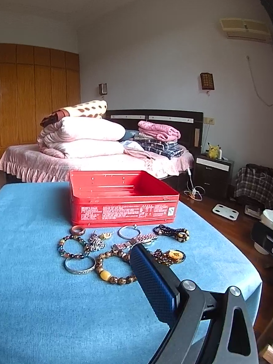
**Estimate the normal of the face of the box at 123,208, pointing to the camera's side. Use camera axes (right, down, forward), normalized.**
x=0.36, y=0.27, z=-0.89

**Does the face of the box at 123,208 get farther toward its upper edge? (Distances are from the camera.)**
nope

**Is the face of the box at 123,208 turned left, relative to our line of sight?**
nope

